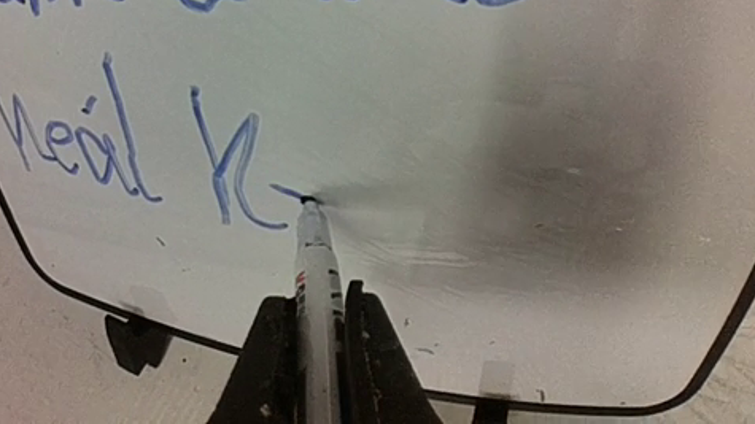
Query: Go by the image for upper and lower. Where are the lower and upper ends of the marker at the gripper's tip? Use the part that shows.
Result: (x=324, y=423) and (x=310, y=195)
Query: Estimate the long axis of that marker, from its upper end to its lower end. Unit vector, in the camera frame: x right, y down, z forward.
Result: x=0.14, y=0.33, z=-0.94
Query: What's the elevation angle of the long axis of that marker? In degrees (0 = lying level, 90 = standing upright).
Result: 47 degrees
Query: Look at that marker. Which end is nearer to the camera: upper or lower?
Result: the lower end
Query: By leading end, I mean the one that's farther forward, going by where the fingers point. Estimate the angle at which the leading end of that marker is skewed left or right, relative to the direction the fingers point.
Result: 2 degrees left
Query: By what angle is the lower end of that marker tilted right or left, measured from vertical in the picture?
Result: 3 degrees right
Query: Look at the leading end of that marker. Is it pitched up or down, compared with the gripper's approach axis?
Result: down
